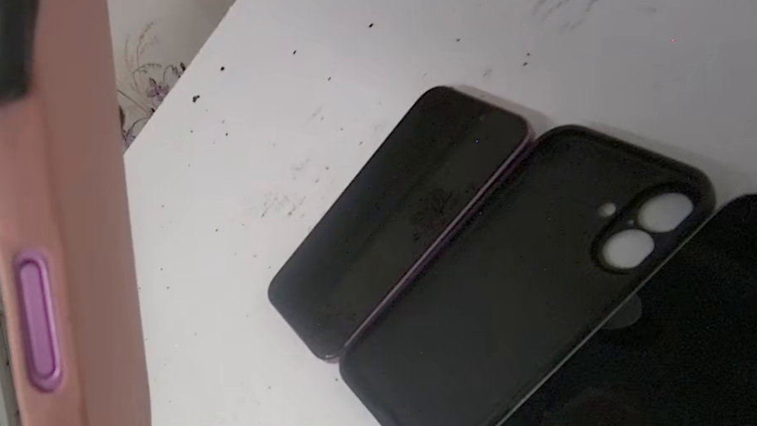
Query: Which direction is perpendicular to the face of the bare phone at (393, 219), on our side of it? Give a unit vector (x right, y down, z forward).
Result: (-0.46, -0.46, -0.76)
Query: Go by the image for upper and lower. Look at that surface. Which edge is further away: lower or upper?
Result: Upper
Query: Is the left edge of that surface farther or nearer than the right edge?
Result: Farther
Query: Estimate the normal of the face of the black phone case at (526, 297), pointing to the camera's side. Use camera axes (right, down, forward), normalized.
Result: (-0.45, -0.47, -0.76)
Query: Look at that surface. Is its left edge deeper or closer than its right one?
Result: Deeper
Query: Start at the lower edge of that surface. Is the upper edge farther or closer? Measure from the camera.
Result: Farther
